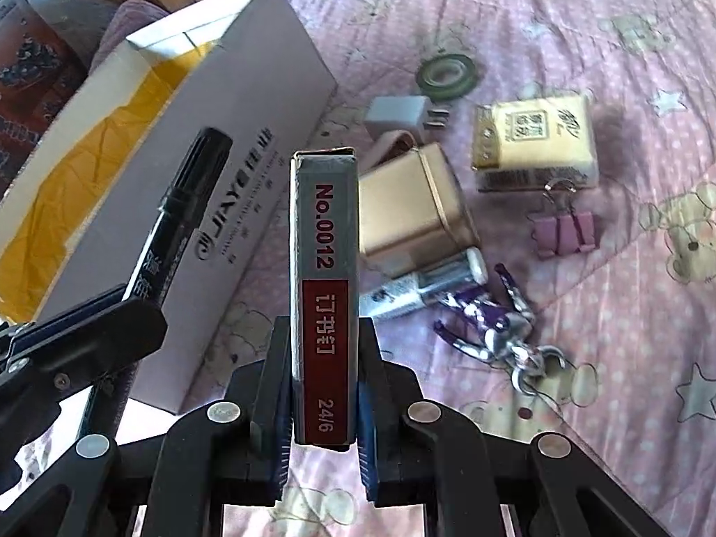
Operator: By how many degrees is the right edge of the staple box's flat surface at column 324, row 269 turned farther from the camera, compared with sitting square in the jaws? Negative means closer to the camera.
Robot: -1
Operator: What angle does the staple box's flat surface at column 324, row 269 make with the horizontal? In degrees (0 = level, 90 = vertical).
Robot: 44°.
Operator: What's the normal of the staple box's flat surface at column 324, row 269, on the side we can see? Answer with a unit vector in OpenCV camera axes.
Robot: [0.07, 0.10, -0.99]
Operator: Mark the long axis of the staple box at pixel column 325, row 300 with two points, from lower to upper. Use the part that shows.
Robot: column 320, row 451 and column 329, row 148
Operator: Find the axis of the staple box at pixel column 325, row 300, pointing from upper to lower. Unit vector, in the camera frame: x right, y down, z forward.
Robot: [-0.03, 1.00, 0.09]
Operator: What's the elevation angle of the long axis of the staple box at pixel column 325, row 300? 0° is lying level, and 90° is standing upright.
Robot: 31°.
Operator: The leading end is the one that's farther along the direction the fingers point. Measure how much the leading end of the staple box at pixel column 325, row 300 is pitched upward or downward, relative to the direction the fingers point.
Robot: Upward by 74°.
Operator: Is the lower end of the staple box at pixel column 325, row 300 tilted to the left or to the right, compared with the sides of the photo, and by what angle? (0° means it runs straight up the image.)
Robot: To the left by 2°.
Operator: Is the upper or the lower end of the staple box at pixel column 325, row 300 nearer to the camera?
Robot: The upper end.
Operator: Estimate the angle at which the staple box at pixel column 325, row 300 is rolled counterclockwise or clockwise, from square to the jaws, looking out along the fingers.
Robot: Clockwise by 1°.
